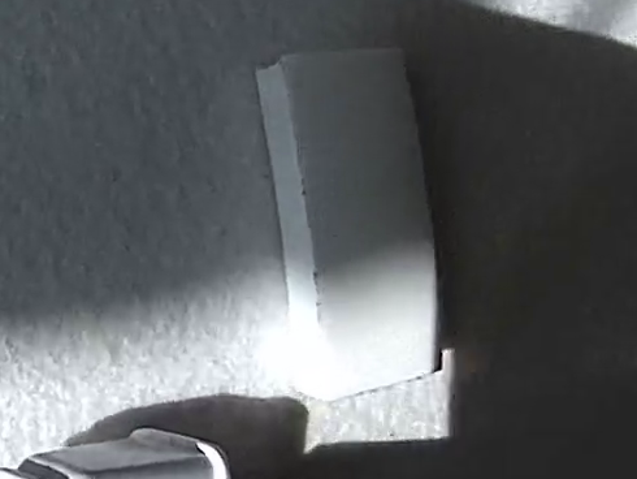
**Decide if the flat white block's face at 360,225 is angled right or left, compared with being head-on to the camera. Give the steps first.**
Normal (right, down, forward): [0.50, -0.03, -0.87]
Result: right

